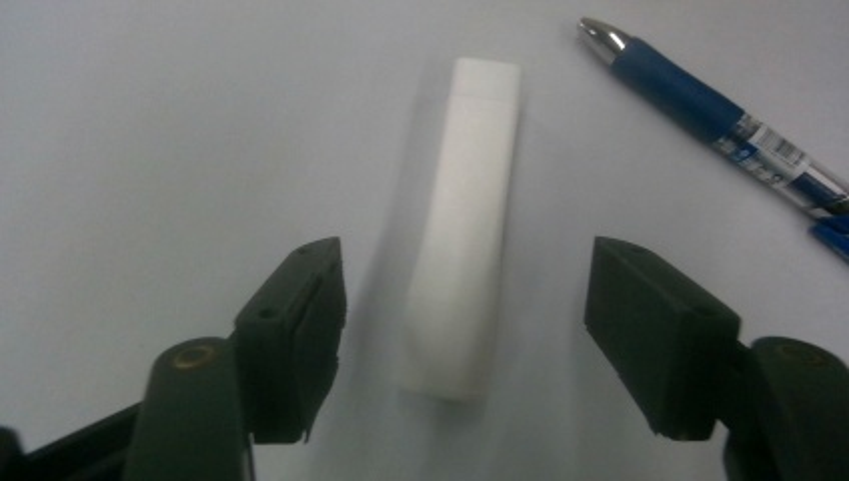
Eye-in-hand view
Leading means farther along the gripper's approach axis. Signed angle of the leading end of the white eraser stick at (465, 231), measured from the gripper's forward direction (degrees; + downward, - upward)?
-63
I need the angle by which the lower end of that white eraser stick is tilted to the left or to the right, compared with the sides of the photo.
8° left
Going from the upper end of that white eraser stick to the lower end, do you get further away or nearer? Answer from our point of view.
Nearer
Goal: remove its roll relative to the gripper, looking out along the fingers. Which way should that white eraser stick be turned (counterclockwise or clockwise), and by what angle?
Turn it 10° CCW
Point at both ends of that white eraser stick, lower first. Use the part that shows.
(442, 397) and (488, 62)
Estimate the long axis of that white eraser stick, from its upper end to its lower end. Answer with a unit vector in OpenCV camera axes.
[-0.15, 0.97, -0.17]
